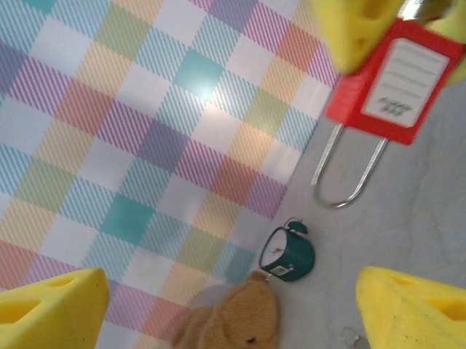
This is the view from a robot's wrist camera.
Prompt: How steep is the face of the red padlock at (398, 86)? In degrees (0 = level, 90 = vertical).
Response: 84°

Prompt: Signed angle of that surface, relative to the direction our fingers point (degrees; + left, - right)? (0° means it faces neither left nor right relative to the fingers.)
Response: -9

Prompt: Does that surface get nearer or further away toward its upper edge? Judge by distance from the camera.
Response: nearer

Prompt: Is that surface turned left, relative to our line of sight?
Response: no

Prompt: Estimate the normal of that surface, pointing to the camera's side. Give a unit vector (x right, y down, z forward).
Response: [0.17, 0.40, -0.90]

